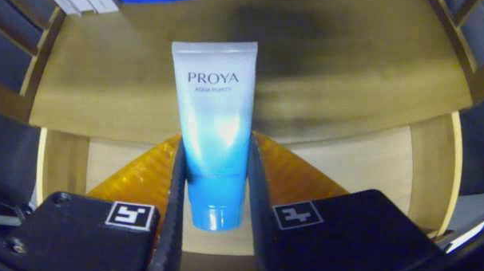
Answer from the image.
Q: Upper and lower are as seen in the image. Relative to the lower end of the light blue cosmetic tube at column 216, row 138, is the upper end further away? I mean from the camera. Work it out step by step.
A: Ends: upper column 218, row 42; lower column 215, row 230
Axis, lower to upper (right, down, forward): [0.04, -0.88, -0.47]
Result: no
